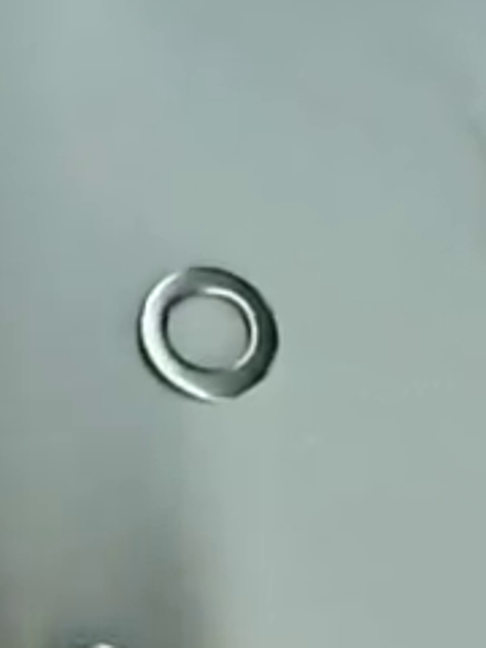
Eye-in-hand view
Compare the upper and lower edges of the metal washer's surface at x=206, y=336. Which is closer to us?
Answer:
Lower
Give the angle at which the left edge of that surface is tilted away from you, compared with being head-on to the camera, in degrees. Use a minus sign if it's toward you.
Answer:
-11
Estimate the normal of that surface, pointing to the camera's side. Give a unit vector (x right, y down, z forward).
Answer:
x=0.23, y=-0.42, z=-0.88
